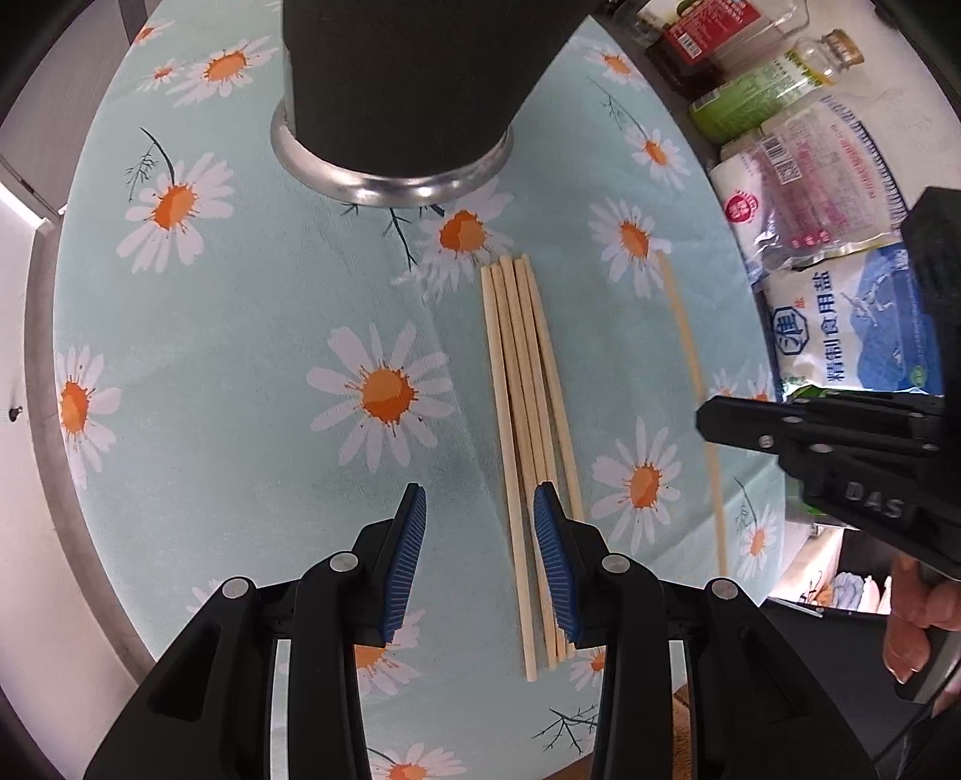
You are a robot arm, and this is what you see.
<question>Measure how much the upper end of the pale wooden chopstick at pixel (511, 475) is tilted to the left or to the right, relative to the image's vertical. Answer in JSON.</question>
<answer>{"direction": "left", "degrees": 6}</answer>
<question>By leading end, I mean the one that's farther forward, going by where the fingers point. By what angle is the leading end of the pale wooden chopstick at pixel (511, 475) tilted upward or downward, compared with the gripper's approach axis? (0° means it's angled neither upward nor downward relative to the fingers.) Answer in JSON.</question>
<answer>{"direction": "up", "degrees": 75}</answer>
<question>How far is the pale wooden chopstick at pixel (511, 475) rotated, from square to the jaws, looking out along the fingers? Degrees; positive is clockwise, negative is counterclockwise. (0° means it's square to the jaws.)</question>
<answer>-8</answer>
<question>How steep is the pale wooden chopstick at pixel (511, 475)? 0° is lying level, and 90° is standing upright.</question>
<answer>0°</answer>
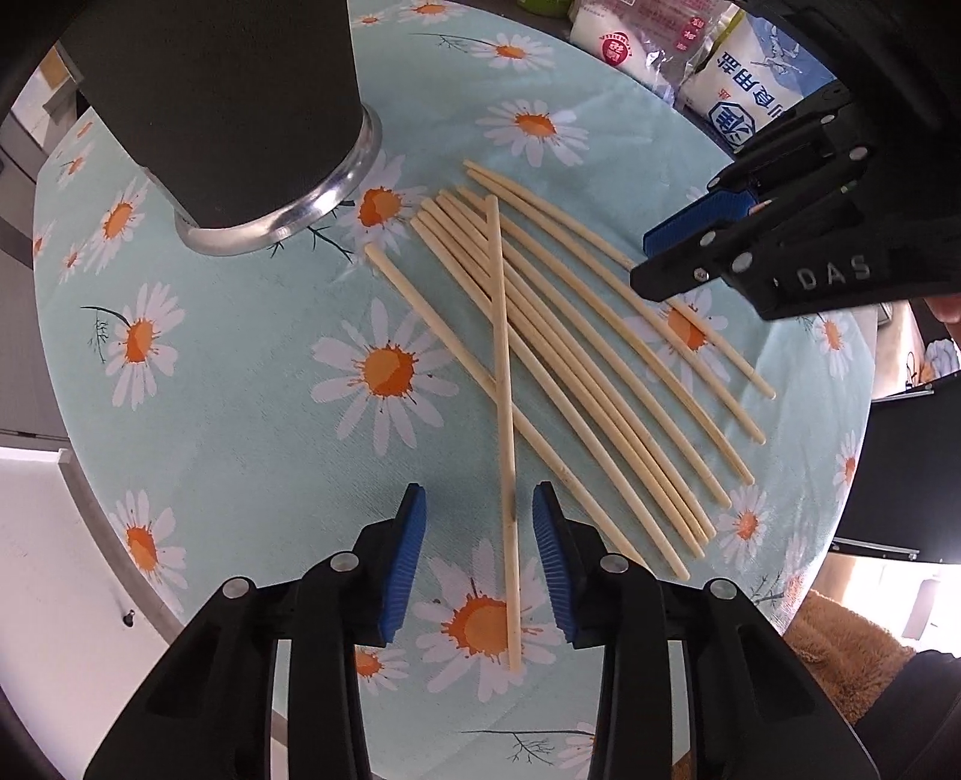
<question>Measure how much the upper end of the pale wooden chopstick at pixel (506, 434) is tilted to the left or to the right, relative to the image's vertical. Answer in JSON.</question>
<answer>{"direction": "left", "degrees": 3}</answer>
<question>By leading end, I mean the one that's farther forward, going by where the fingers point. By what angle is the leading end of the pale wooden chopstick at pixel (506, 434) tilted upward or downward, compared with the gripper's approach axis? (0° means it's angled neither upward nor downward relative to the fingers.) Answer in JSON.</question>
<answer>{"direction": "up", "degrees": 68}</answer>
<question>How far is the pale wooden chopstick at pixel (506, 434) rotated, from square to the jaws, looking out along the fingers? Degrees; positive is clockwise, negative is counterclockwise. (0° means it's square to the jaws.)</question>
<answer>-3</answer>
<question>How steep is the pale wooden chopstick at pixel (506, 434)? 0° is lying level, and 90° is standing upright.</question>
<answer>1°</answer>
